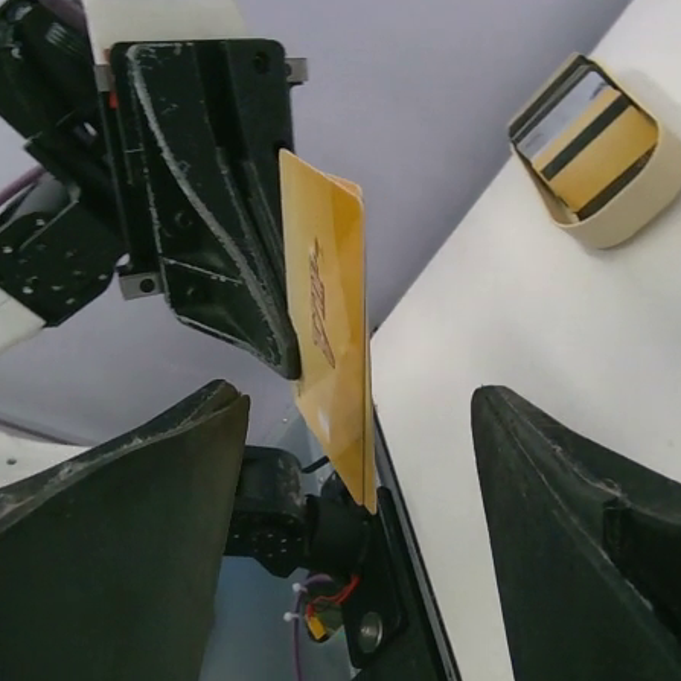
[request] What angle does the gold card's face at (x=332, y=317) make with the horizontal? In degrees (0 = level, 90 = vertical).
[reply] 36 deg.
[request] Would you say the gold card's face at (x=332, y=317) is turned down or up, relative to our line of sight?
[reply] Down.
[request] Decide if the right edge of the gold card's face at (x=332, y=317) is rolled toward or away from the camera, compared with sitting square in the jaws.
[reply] Toward the camera.
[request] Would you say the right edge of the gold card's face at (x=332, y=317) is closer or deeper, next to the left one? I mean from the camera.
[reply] Closer.
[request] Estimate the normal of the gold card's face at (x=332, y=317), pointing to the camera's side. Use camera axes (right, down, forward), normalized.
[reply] [-0.90, 0.21, -0.37]
